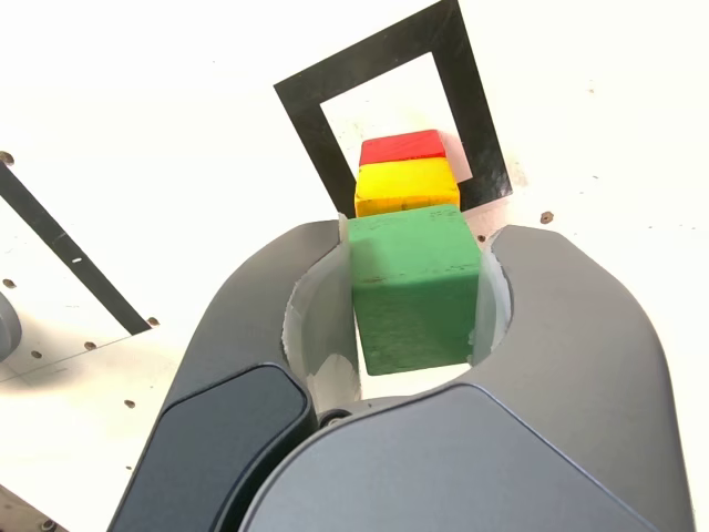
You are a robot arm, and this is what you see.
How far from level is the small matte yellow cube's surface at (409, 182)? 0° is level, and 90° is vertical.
88°.
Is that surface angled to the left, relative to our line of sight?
Yes.
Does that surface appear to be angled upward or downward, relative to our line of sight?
Up.
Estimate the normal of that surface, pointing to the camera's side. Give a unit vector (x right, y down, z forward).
[-0.16, -0.81, -0.56]
